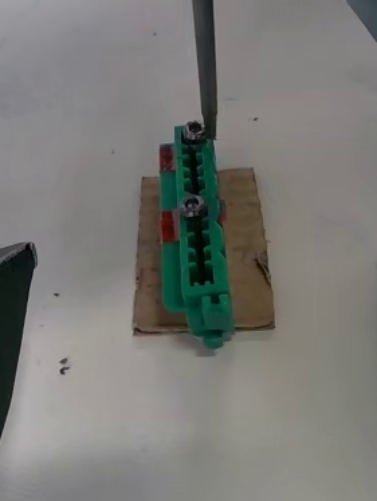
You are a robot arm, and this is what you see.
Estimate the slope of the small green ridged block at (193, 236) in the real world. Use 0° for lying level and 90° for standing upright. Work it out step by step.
Ends: lower (201, 349); upper (185, 123)
Axis, upper to lower (right, down, forward): x=0.06, y=0.89, z=-0.44
Up: x=-0.08, y=-0.55, z=-0.83
Result: 7°
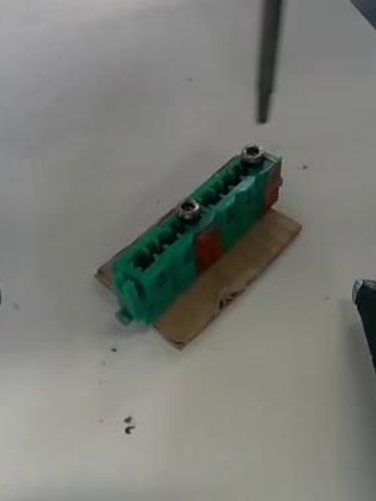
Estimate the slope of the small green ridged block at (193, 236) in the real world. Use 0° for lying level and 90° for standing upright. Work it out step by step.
Ends: right (276, 154); left (113, 314)
Axis, left to right (right, down, forward): x=0.63, y=-0.62, z=0.46
Up: x=-0.06, y=-0.61, z=-0.79
Result: 1°
